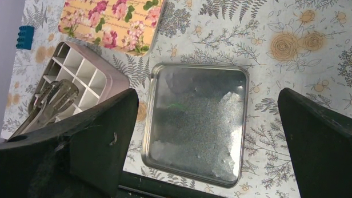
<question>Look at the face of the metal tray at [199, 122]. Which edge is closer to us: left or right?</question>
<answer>right</answer>
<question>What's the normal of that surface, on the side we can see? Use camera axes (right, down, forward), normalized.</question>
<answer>[-0.54, -0.03, -0.84]</answer>
